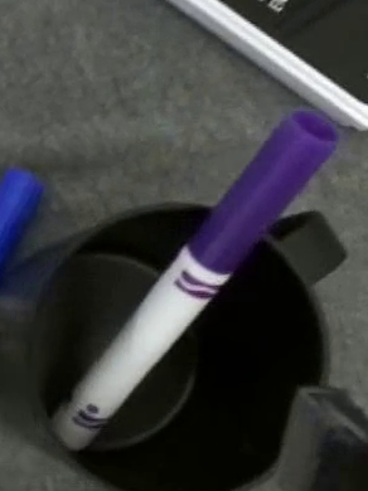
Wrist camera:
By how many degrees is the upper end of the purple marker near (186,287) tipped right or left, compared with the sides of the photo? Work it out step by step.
Ends: upper (323,116); lower (61,442)
Result: 39° right
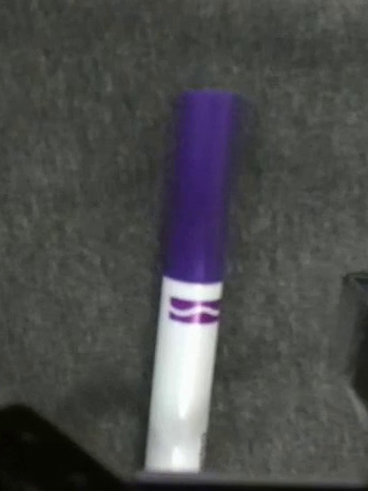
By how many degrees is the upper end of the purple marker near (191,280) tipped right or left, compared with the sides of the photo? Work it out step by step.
Ends: upper (211,91); lower (171,474)
Result: 6° right
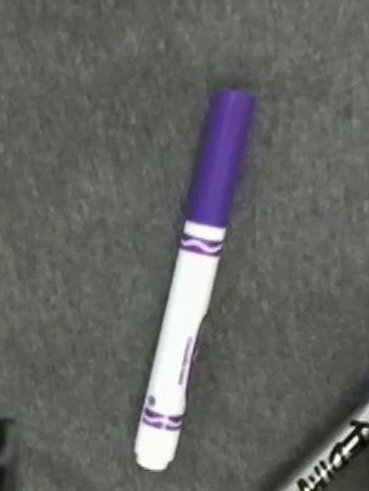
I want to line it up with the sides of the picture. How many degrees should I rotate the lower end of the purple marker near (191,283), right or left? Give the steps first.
Ends: lower (148,469); upper (235,90)
Result: Turn it 13° right
